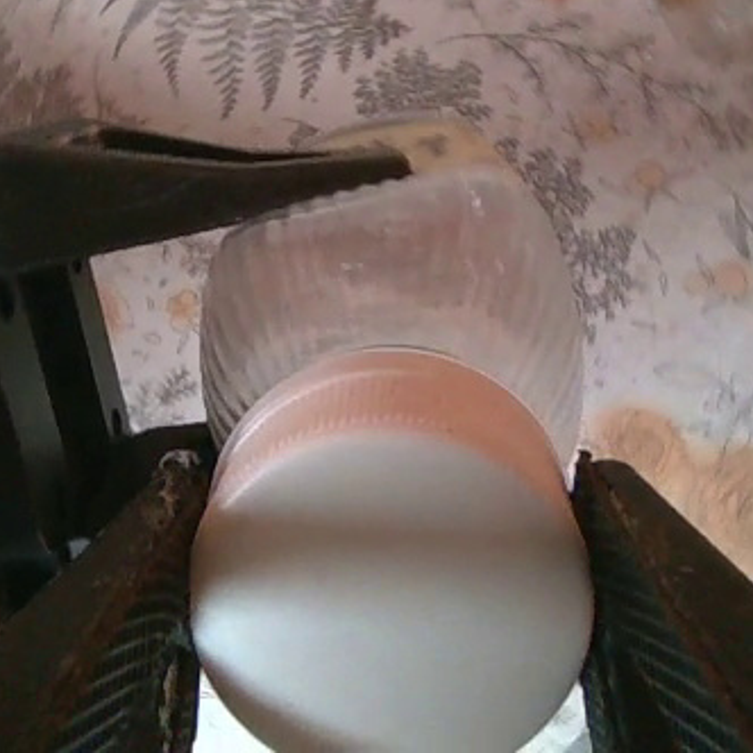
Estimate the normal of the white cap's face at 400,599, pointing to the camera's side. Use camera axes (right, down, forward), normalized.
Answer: [-0.02, 0.23, -0.97]
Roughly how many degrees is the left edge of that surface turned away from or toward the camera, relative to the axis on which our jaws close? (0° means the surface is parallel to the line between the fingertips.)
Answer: 1 deg away
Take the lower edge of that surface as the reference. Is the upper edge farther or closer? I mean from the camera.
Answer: closer
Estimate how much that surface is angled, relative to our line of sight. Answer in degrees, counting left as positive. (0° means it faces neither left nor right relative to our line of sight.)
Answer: 0
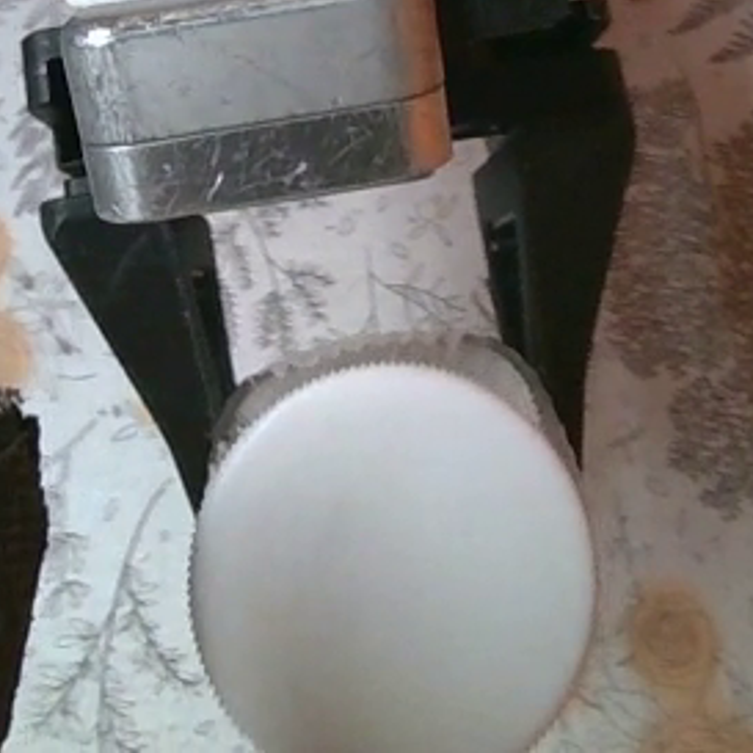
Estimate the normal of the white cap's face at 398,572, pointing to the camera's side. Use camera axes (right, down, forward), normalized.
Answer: [0.01, 0.08, -1.00]
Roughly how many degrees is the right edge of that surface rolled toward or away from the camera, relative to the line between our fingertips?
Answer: 2 deg away
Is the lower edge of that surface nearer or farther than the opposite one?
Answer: farther
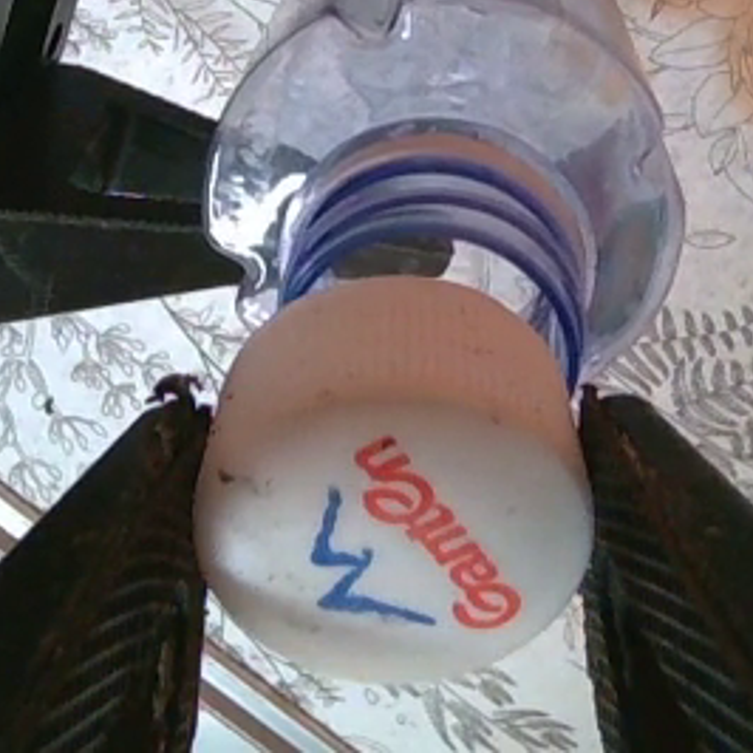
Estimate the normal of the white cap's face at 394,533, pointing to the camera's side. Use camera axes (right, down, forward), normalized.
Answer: [0.04, 0.54, -0.84]
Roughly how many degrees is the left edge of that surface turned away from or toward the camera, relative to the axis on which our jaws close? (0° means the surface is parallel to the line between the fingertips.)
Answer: 3 deg toward
